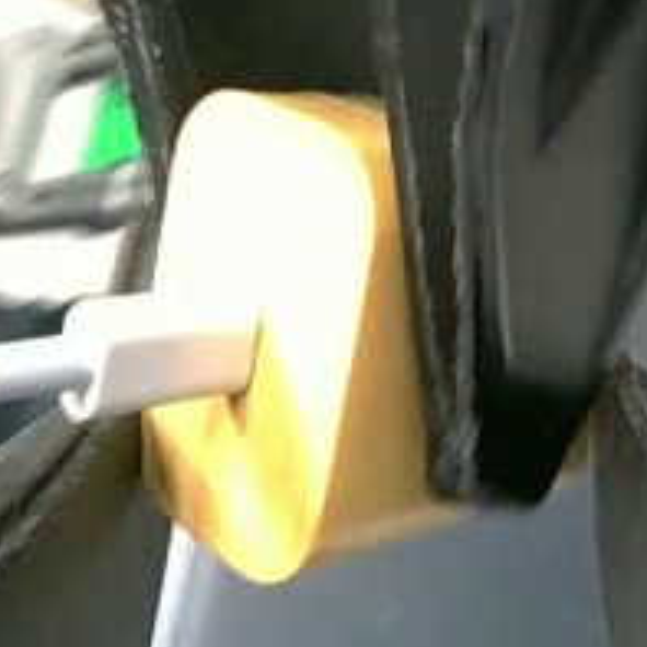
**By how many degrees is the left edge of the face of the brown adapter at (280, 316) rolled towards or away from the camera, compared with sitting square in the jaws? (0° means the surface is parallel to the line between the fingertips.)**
36° away

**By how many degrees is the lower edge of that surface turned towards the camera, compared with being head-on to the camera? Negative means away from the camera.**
-7

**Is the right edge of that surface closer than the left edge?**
yes

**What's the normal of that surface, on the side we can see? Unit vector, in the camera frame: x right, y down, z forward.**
[-0.67, 0.09, -0.74]

